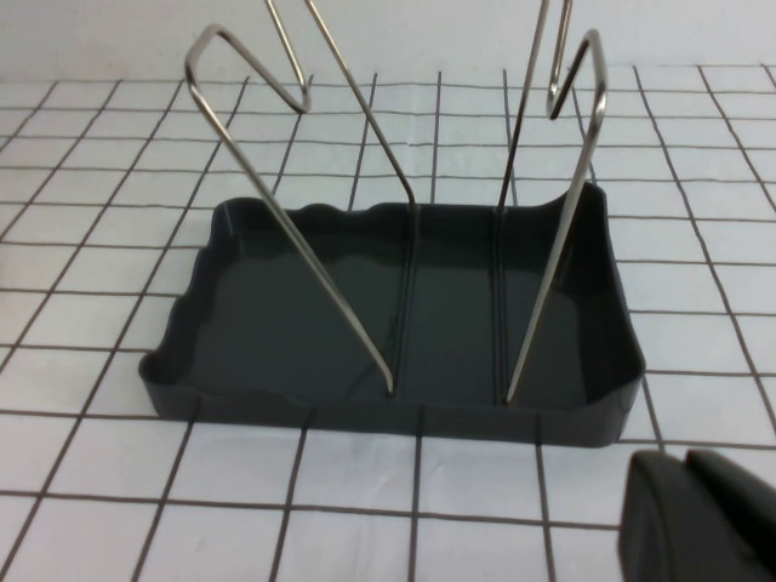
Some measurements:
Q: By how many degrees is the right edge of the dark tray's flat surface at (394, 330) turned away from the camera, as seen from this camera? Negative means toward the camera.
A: 1
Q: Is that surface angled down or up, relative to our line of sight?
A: up
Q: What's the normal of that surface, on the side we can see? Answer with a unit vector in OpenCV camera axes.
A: (0.01, -0.74, -0.67)
